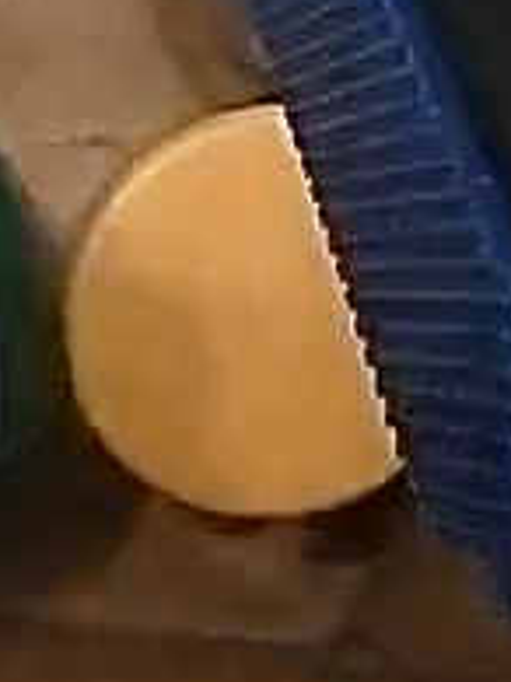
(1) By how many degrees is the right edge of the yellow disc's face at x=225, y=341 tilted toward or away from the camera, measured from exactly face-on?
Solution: away by 7 deg
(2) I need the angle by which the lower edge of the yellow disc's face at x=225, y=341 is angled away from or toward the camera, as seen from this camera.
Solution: away by 2 deg
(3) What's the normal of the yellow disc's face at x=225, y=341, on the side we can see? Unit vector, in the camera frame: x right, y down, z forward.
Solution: [0.13, 0.03, -0.99]
